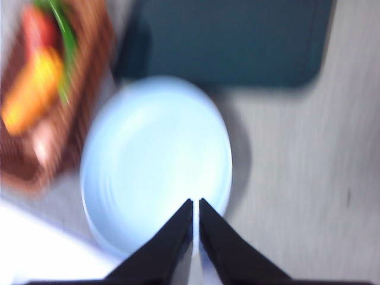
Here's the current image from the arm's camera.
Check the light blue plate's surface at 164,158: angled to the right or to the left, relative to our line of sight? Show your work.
Normal (right, down, forward): x=-0.47, y=-0.20, z=-0.86
Result: left

